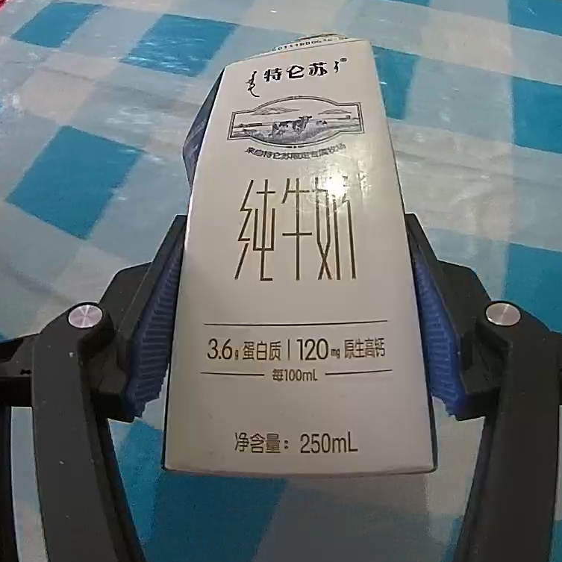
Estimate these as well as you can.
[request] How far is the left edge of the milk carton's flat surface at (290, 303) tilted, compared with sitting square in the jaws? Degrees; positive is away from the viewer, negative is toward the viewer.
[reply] 4
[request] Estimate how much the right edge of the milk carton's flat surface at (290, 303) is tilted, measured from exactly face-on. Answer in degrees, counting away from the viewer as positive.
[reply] -6
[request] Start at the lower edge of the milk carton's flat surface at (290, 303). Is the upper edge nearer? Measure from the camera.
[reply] No
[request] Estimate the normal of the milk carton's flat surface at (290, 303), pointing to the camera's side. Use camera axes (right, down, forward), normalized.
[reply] x=-0.11, y=-0.41, z=-0.90
